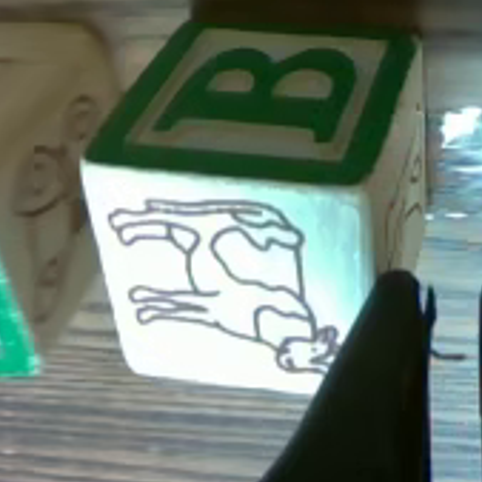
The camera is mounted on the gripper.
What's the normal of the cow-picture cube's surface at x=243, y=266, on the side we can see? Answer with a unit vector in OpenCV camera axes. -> (-0.31, 0.63, -0.71)
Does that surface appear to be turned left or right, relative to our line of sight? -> Left.
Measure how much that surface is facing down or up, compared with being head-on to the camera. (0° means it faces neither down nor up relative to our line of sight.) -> 43° down.
